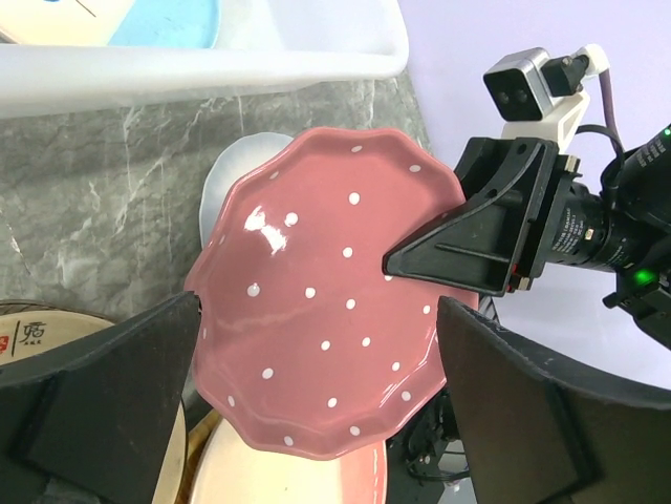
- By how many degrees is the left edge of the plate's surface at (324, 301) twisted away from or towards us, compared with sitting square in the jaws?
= 30 degrees towards.
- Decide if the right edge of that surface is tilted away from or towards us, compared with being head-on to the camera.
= Away.
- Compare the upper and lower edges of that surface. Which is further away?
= Lower.
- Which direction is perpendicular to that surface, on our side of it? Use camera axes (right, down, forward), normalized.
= (0.49, 0.18, -0.85)
